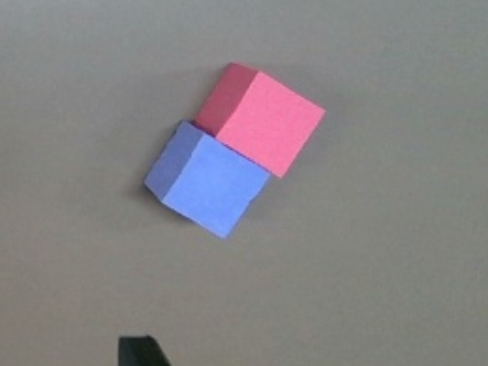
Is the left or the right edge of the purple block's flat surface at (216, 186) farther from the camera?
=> Right
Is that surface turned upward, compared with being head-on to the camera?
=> No
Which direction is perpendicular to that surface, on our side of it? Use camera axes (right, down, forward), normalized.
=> (0.35, 0.27, -0.90)
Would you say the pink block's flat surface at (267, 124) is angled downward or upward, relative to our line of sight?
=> Down
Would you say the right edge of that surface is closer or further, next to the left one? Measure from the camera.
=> Further
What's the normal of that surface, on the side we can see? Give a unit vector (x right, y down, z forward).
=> (0.33, 0.24, -0.91)
